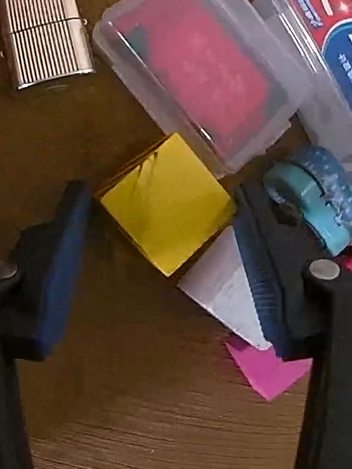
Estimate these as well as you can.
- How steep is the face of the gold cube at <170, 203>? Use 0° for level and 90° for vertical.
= 6 degrees.
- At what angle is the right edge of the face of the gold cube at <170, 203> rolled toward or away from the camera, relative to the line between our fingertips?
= Away from the camera by 8 degrees.
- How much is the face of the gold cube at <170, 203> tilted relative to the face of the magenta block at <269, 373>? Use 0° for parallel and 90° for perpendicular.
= 7 degrees.
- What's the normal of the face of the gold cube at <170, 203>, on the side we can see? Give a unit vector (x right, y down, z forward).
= (0.18, 0.17, -0.97)
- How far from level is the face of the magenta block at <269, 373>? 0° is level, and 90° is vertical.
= 1 degree.
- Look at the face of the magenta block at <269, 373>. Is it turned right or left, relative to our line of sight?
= Right.
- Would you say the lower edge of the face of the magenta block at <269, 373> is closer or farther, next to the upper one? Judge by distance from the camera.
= Farther.
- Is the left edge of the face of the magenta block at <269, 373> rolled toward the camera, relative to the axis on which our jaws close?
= Yep.
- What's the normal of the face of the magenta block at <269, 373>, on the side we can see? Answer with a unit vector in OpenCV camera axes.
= (0.29, 0.13, -0.95)
